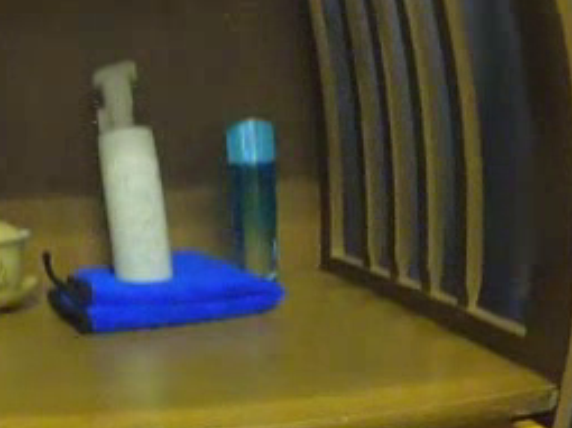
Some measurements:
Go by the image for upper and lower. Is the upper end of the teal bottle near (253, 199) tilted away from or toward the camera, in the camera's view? Toward.
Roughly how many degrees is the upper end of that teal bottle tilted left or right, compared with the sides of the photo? 2 degrees left.
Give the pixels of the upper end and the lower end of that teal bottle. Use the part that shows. (248, 117) and (254, 281)
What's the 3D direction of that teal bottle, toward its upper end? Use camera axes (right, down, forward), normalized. [0.00, -0.97, -0.25]
